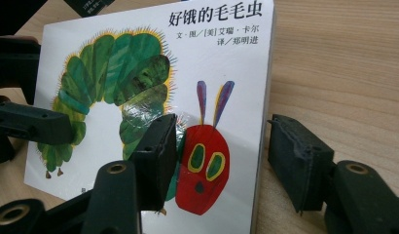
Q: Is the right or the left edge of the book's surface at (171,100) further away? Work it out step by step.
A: Normal (right, down, forward): (-0.41, -0.12, -0.90)
Result: Left.
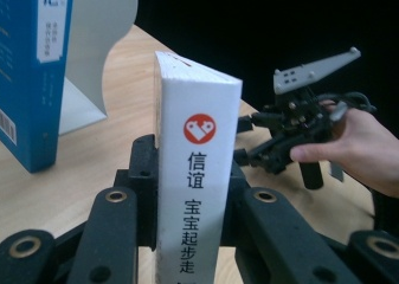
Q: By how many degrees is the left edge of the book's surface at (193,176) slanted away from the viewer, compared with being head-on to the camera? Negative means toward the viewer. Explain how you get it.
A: Normal (right, down, forward): (0.16, 0.33, -0.93)
Result: -9
